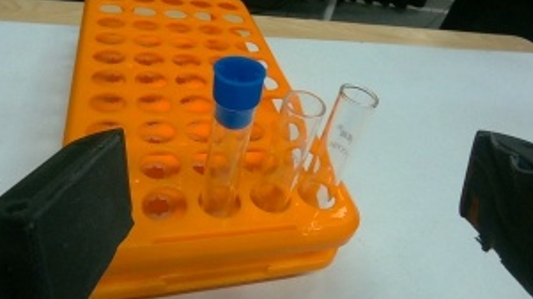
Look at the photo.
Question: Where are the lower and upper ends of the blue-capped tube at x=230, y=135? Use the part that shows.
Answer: x=215, y=215 and x=244, y=57

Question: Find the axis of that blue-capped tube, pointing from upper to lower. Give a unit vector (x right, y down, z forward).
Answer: (-0.19, 0.70, 0.69)

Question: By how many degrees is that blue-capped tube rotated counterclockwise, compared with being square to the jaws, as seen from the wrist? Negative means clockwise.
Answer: -12

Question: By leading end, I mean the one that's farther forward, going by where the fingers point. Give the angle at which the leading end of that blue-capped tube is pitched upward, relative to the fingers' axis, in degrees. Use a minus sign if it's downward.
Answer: -65

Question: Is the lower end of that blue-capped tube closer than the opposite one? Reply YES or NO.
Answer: NO

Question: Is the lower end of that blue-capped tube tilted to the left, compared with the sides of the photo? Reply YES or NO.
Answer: YES

